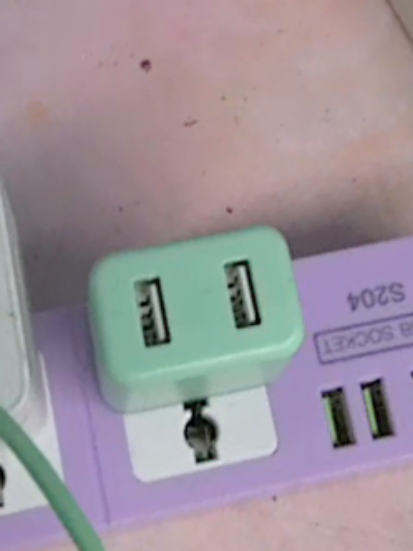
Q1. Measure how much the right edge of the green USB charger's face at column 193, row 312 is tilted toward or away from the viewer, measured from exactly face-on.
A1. 2° away from the viewer

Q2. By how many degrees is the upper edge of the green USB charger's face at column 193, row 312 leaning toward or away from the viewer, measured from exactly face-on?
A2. 7° away from the viewer

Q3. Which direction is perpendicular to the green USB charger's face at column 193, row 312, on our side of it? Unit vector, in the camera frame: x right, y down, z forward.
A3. x=0.05, y=-0.15, z=-0.99

